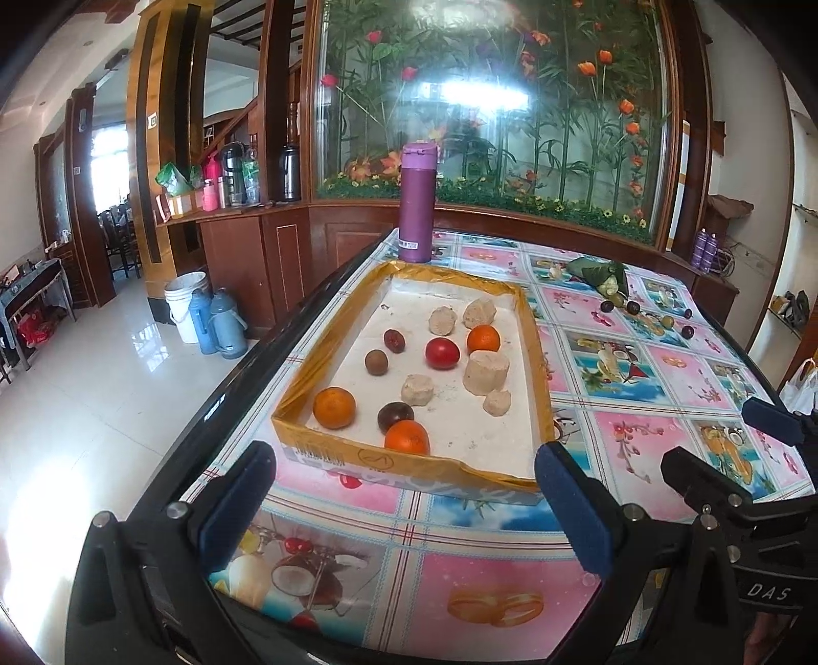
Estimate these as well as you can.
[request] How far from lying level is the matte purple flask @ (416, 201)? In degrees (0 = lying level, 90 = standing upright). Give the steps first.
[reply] Ends: lower (415, 263); upper (418, 139)
Axis, upper to lower (right, down, forward): [-0.02, 0.85, 0.52]
Up: [0.05, -0.87, -0.49]
Result: 88 degrees
